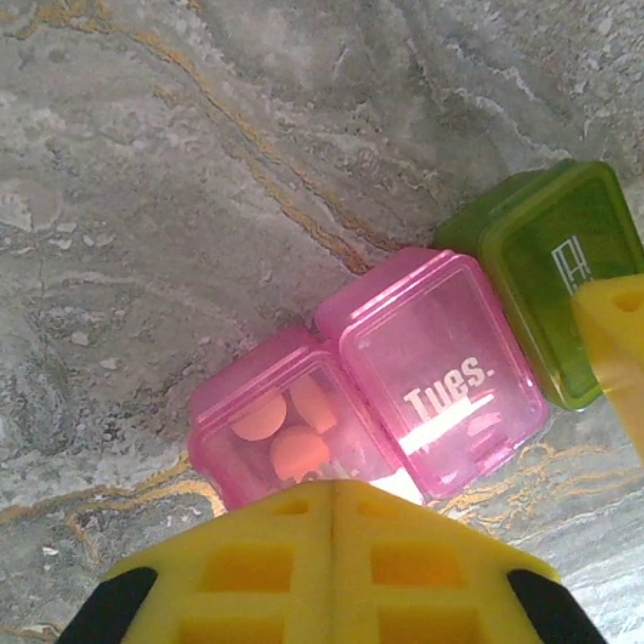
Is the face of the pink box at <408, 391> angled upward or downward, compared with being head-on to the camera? Down.
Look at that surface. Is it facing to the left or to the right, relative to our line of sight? Right.
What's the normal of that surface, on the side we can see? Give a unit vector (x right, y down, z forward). (0.22, 0.15, -0.96)
